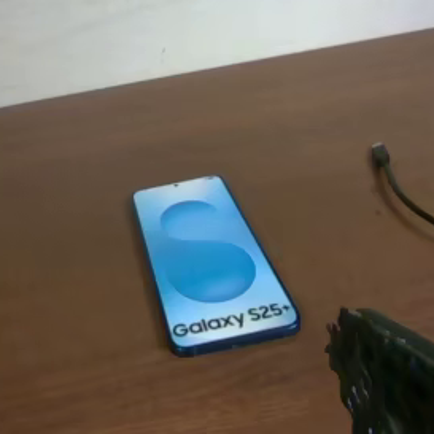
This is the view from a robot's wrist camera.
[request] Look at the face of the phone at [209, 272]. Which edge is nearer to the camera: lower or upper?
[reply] lower
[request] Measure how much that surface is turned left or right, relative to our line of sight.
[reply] 3° left
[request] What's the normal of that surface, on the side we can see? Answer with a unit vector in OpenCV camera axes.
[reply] [-0.04, -0.78, -0.62]
